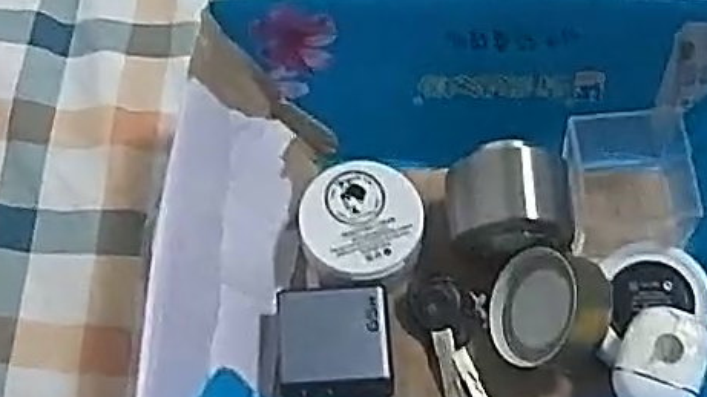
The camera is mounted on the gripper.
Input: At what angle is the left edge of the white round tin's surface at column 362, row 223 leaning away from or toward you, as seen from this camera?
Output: 1 degree away from me
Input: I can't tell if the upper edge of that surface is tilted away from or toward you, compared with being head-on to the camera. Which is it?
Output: away from me
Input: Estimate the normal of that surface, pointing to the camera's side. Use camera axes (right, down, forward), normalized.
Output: [-0.02, -0.45, -0.89]
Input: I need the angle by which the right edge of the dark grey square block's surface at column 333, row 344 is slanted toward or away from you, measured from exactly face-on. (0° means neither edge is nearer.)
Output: 4 degrees toward me
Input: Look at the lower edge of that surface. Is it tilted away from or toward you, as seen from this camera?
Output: toward me
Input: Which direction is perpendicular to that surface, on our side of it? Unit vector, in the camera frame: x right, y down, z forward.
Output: [-0.04, -0.47, -0.88]
